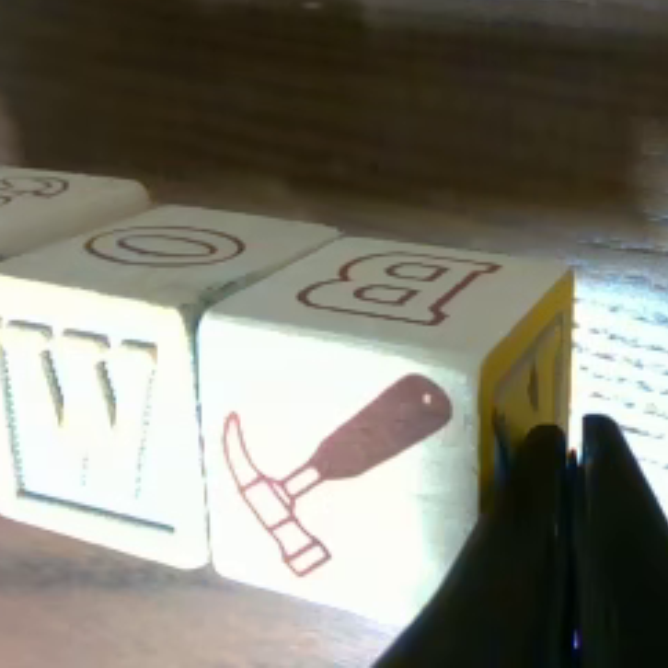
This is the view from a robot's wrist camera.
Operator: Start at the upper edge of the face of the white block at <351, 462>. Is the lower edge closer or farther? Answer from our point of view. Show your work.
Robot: Normal (right, down, forward): x=-0.47, y=0.34, z=-0.82
Result: Farther
